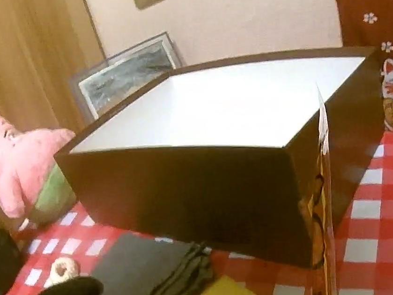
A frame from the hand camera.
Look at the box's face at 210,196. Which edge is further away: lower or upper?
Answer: lower
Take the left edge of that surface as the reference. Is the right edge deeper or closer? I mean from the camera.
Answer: closer
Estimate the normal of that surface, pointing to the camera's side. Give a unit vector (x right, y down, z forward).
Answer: (-0.57, 0.54, -0.62)
